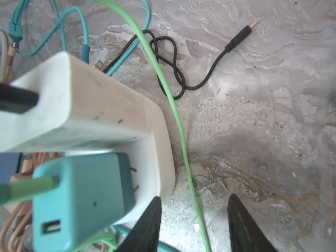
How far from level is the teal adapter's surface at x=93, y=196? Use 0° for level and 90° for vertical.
89 degrees
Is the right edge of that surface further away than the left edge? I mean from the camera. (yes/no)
yes
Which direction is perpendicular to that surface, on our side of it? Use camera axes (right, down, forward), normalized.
x=0.87, y=-0.28, z=-0.40
